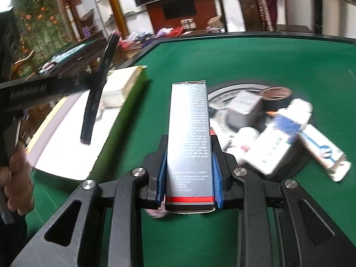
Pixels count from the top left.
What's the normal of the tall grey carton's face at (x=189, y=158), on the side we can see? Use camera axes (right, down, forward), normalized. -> [-0.04, -0.42, -0.91]
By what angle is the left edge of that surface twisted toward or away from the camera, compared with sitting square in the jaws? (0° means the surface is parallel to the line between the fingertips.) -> 1° toward
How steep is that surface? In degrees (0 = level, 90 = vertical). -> 21°
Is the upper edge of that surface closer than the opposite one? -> no
